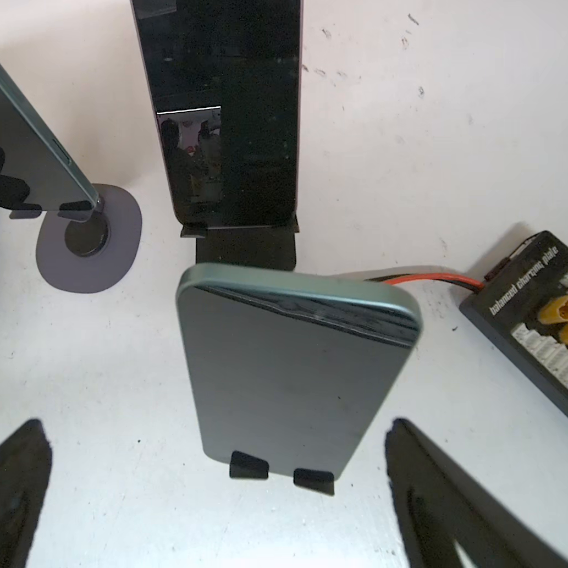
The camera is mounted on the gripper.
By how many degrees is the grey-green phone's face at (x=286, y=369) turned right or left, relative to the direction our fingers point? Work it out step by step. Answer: Normal (right, down, forward): x=-0.06, y=0.77, z=-0.63
Fingers: x=-0.16, y=-0.57, z=0.81
Result: left by 11°
